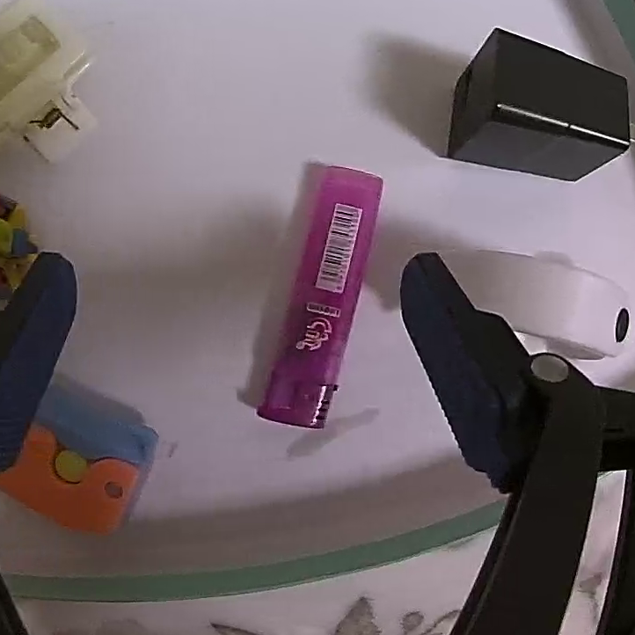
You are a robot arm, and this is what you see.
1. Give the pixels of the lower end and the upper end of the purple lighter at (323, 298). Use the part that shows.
(286, 424) and (355, 170)
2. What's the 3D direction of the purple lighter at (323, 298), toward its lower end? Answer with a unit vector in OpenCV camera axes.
x=-0.25, y=0.97, z=-0.02
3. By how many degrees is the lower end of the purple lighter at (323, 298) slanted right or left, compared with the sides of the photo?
left by 15 degrees
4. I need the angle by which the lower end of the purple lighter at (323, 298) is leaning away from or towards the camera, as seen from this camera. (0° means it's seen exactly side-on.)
towards by 4 degrees
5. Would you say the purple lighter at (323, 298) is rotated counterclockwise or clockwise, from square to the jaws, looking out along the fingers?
clockwise
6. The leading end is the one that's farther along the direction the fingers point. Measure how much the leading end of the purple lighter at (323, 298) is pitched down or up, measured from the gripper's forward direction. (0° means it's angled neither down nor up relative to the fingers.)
up by 55 degrees
